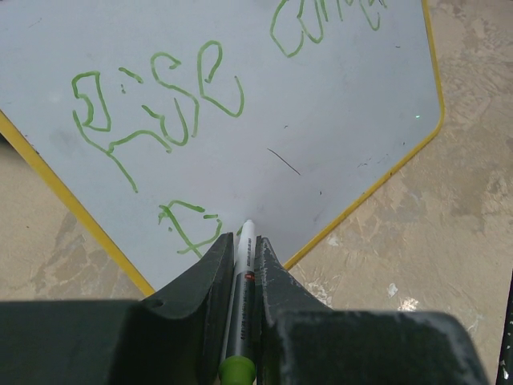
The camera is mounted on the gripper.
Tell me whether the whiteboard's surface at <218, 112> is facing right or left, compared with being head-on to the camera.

right

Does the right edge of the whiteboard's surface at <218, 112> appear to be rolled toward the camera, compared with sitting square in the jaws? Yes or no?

no

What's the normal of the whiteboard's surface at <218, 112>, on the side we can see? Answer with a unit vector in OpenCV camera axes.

x=0.50, y=0.18, z=-0.85

